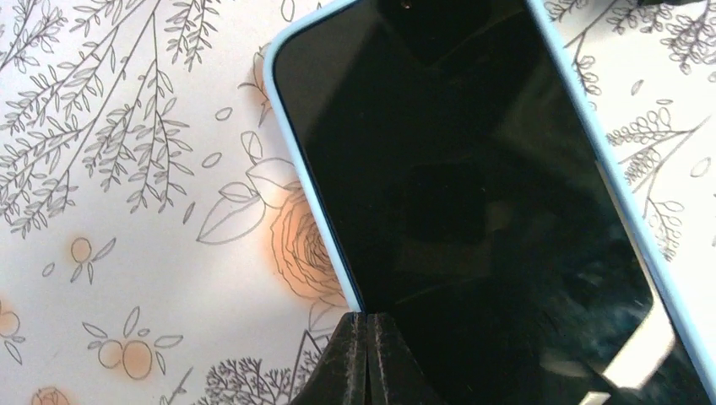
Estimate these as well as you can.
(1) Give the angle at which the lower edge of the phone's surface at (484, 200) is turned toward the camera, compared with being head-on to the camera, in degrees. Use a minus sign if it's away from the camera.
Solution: 3
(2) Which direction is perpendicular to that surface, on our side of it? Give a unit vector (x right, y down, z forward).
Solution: (-0.18, -0.04, -0.98)
